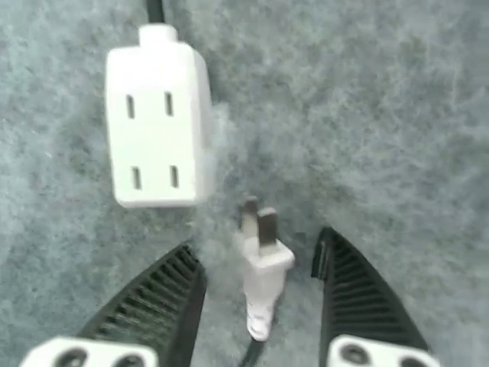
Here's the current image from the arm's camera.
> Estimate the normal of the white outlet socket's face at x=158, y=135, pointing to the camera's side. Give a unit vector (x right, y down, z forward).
(-0.16, 0.09, -0.98)
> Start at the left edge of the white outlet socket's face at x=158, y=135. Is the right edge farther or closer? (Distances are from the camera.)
Closer
